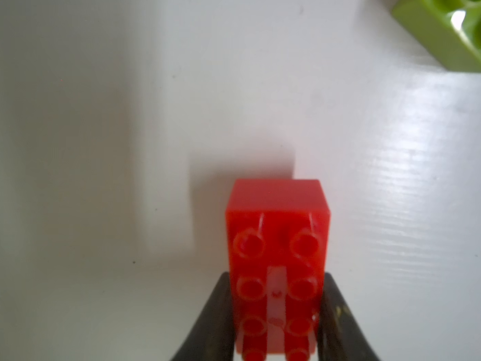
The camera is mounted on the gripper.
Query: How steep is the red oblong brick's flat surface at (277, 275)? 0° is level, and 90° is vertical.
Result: 4 degrees.
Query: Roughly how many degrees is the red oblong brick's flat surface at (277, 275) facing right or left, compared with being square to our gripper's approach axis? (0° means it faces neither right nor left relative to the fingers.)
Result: 1 degree left.
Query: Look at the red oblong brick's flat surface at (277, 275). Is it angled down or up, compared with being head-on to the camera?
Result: Down.
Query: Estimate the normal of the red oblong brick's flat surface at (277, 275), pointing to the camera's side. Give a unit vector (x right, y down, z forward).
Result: x=-0.16, y=0.39, z=-0.91
